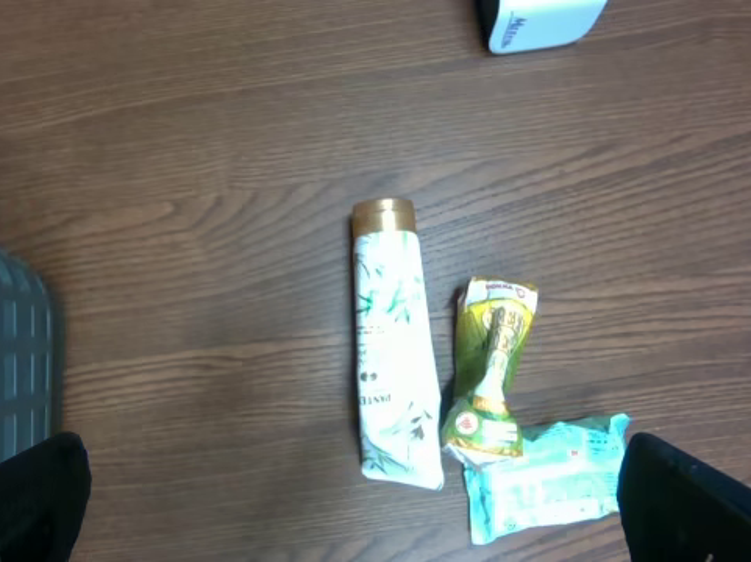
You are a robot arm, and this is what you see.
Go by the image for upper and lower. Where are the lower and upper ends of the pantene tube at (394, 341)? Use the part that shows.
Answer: (406, 491) and (383, 200)
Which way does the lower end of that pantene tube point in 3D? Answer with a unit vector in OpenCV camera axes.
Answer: x=0.07, y=0.99, z=-0.13
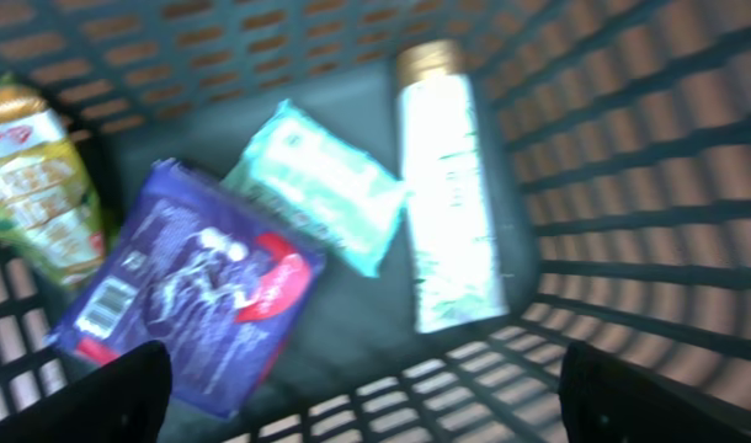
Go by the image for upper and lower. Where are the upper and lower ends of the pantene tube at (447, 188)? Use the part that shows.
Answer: (427, 43) and (466, 329)
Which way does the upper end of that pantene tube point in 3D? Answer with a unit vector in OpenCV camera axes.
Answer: x=-0.15, y=-0.99, z=-0.06
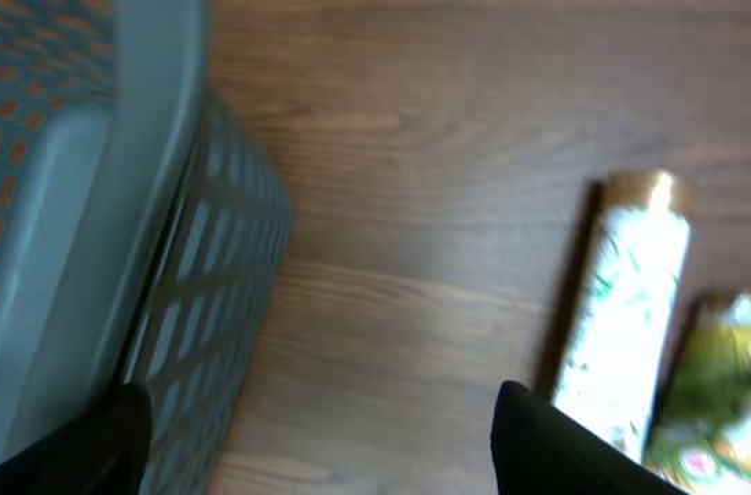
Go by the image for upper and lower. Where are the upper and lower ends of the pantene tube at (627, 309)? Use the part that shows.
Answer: (659, 170) and (593, 445)
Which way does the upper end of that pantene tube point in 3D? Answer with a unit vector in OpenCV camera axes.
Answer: x=0.21, y=-0.98, z=-0.01
